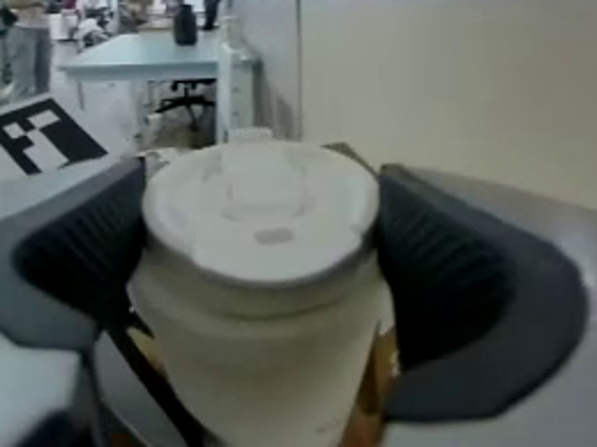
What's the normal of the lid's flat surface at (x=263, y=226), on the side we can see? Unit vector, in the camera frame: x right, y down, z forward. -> x=0.05, y=-0.57, z=-0.82
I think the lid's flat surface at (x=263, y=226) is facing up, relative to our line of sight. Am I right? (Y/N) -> Y
